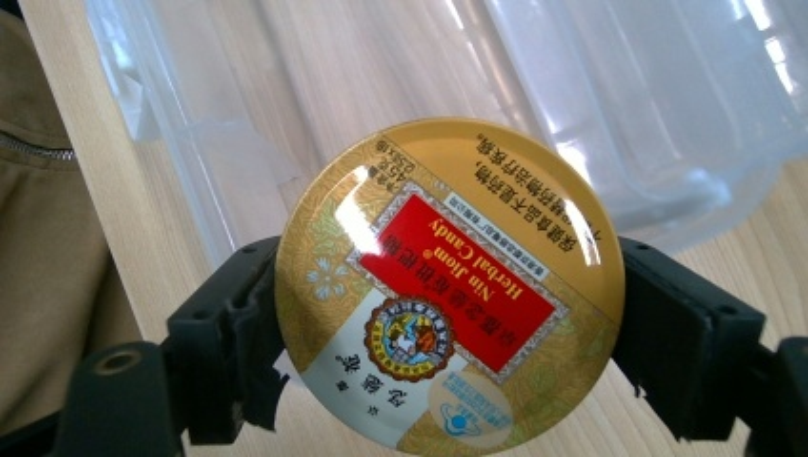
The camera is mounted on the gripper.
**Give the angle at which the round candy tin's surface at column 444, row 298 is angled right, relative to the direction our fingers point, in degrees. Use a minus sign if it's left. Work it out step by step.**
Normal (right, down, forward): x=-0.04, y=0.12, z=-0.99
Fingers: x=-0.01, y=-0.31, z=0.95
Result: -3

